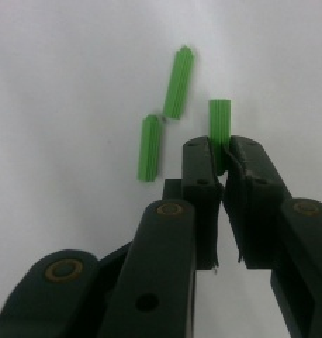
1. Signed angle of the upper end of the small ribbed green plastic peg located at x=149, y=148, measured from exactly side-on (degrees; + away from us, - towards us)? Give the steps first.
Ends: upper x=152, y=115; lower x=147, y=181
Axis, lower to upper (right, down, forward): (0.09, -0.98, -0.19)
Result: -8
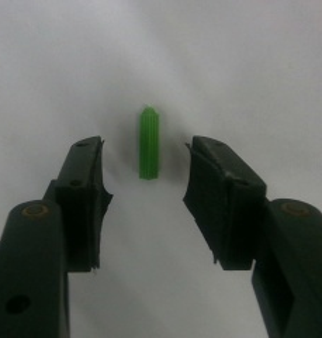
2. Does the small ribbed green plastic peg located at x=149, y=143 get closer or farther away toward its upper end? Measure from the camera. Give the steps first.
Ends: upper x=149, y=106; lower x=148, y=179
Axis, lower to upper (right, down, forward): (0.02, -0.97, -0.25)
Result: closer
